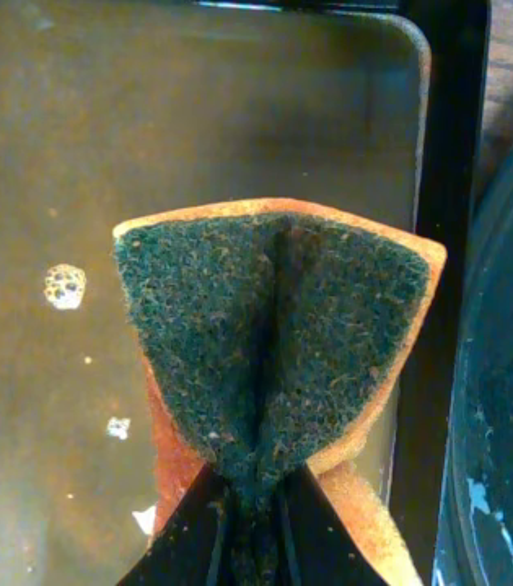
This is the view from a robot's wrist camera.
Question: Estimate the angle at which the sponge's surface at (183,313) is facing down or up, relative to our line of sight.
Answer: down by 2°

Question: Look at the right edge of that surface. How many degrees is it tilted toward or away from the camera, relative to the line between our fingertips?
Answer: 0°

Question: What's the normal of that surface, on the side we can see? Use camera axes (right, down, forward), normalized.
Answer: x=0.01, y=0.00, z=-1.00

